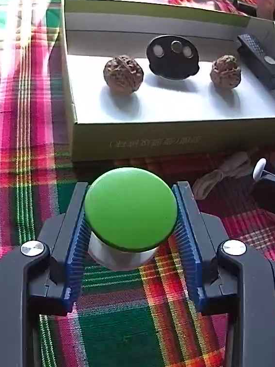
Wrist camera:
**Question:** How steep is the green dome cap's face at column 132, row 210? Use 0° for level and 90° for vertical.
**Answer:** 4 degrees

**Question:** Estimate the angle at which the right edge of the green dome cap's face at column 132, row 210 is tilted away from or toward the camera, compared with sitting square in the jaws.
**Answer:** 8 degrees away

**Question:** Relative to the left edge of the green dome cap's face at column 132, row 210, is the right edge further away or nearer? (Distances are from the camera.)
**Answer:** further away

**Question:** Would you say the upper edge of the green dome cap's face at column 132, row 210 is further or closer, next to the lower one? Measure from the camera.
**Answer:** further

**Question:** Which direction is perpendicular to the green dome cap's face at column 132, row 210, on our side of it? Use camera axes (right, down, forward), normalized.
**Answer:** [0.16, -0.51, -0.85]

